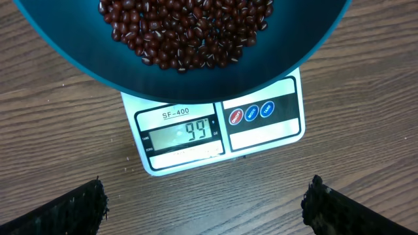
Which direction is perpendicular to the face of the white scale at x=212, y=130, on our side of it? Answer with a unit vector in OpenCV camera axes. [0.10, 0.22, -0.97]
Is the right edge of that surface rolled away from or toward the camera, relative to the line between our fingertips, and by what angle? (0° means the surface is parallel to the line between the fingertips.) 6° away.
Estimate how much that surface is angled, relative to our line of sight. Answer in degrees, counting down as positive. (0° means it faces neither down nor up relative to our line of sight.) 16
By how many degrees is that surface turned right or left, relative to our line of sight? 7° right.
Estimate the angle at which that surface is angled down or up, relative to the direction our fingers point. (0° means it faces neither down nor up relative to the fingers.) 13° up.
